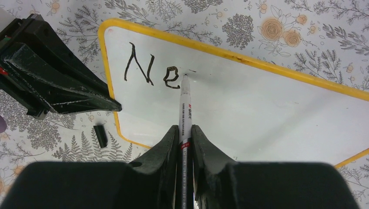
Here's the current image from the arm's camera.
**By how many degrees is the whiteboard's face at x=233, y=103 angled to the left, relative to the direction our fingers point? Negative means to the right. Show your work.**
Normal (right, down, forward): (-0.24, 0.72, -0.65)
Fingers: (0.01, -0.76, 0.65)
Result: 14

